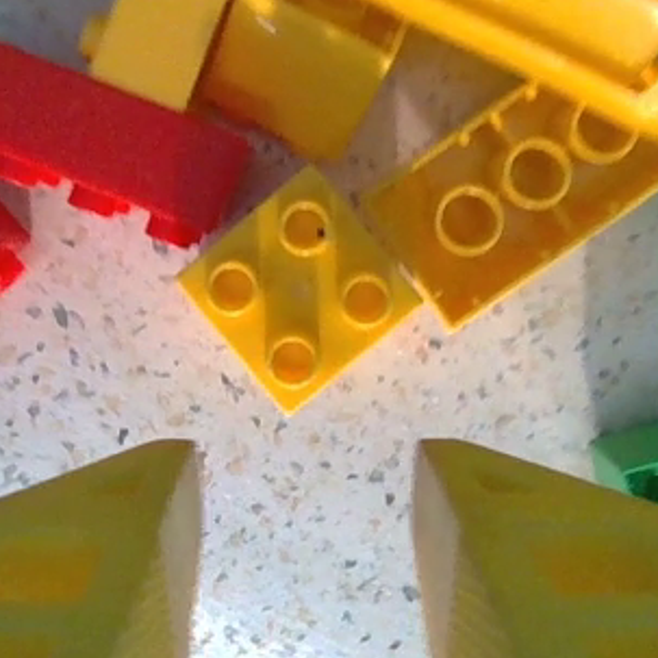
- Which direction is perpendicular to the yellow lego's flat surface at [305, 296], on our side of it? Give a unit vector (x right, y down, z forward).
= x=0.05, y=0.06, z=-1.00
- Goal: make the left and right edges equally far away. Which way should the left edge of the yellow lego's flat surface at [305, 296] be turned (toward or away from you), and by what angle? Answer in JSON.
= {"turn": "away", "degrees": 1}
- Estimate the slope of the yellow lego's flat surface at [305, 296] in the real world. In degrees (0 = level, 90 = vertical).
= 6°
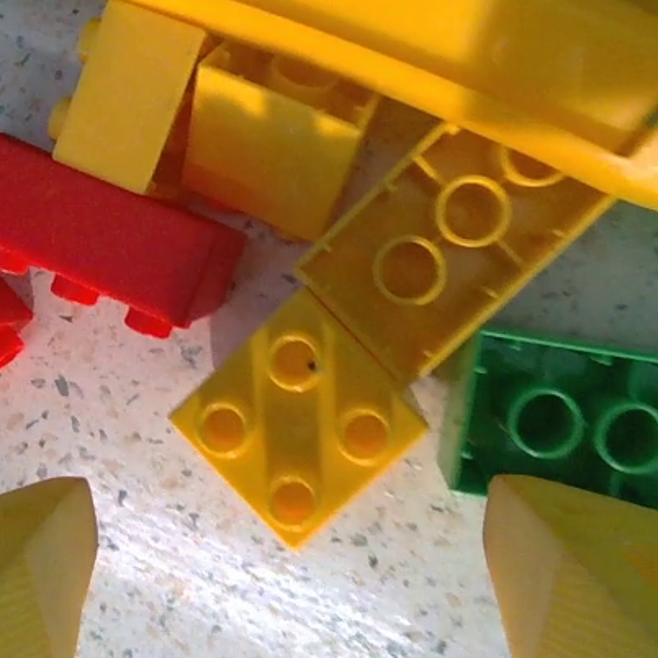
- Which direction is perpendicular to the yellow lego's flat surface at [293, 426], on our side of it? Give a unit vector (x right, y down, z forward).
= x=0.01, y=0.05, z=-1.00
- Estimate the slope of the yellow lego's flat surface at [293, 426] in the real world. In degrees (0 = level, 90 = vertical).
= 4°
